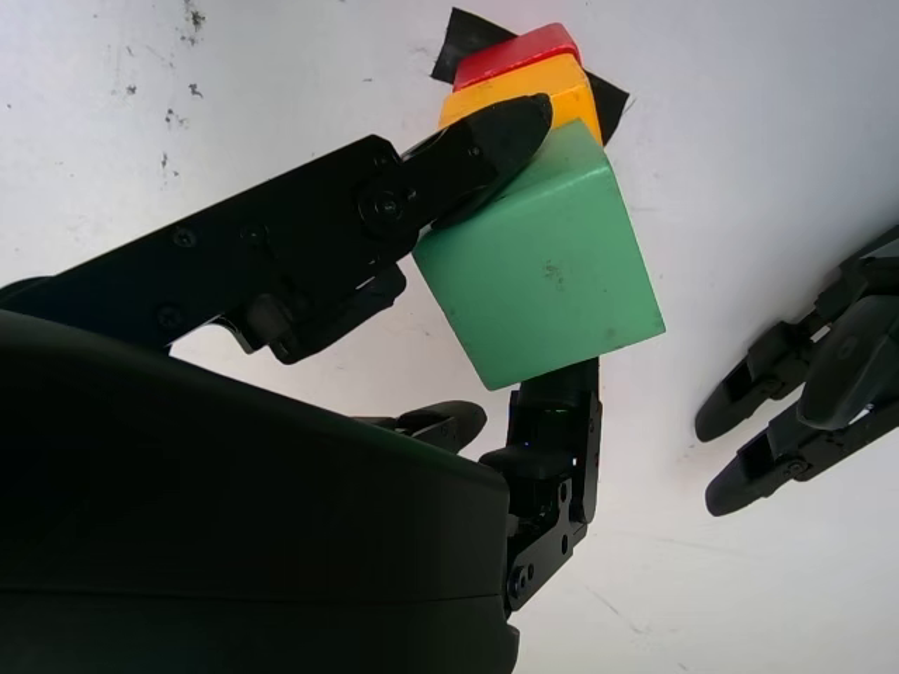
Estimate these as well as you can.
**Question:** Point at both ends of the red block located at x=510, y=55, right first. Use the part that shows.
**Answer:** x=573, y=31 and x=450, y=77

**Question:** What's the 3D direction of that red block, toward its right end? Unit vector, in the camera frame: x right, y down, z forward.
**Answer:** [0.93, -0.21, -0.32]

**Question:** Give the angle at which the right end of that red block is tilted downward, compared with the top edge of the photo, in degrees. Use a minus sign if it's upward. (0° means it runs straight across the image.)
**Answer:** -20

